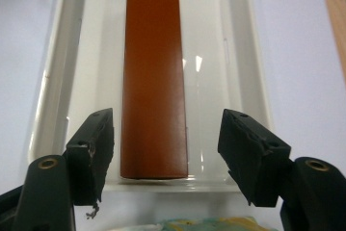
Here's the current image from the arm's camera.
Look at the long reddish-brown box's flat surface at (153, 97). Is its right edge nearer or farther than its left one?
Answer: farther
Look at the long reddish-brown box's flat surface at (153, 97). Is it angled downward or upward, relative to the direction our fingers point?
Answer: up
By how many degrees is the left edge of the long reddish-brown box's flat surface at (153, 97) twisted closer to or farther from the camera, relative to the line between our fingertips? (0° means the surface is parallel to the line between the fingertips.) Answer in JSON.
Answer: {"direction": "closer", "degrees": 8}
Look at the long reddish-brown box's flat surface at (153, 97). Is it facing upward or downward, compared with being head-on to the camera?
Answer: up
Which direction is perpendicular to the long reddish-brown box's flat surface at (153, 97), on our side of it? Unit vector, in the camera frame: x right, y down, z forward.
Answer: (0.27, -0.27, -0.93)
